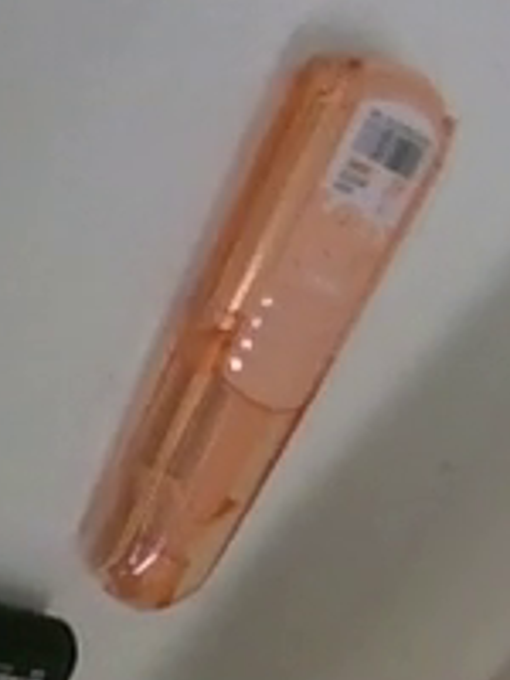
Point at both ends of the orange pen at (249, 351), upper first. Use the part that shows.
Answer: (406, 69) and (113, 596)
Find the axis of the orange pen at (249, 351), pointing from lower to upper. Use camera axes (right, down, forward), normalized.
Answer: (0.45, -0.89, 0.00)
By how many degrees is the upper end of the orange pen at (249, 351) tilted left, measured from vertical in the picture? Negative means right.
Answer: -29
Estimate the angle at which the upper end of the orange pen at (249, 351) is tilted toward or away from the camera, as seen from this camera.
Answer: 1 deg toward
